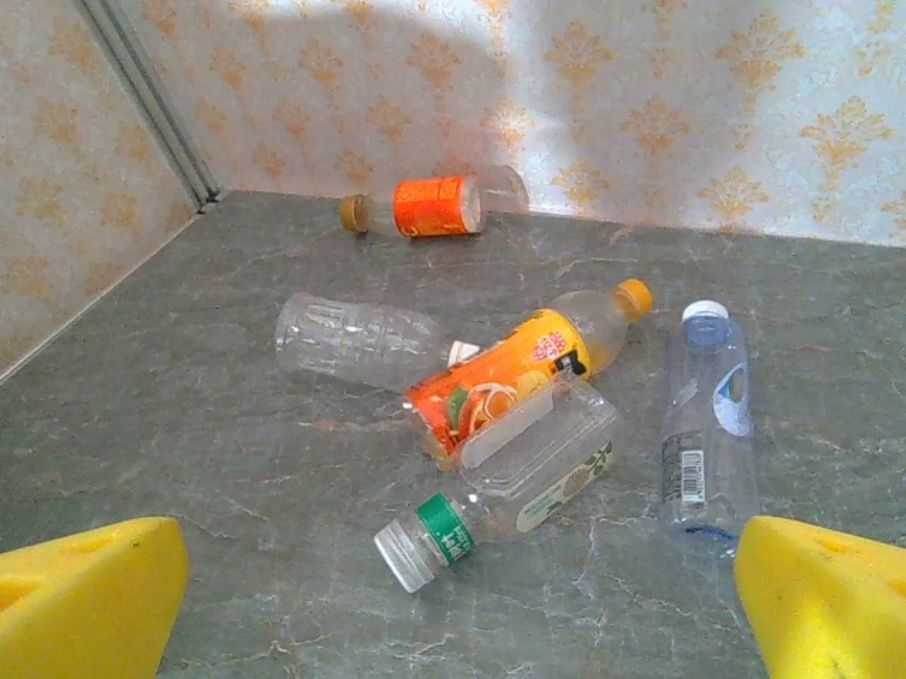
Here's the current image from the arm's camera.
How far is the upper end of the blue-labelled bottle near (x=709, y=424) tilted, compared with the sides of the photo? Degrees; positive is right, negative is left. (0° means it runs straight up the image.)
1

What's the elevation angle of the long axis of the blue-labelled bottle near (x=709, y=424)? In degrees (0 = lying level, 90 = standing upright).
2 degrees.

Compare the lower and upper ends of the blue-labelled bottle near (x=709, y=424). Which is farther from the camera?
Upper.

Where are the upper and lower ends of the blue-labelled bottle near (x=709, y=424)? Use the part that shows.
(x=710, y=300) and (x=706, y=554)

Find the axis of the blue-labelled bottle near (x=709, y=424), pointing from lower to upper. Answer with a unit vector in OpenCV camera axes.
x=0.32, y=-0.69, z=0.65

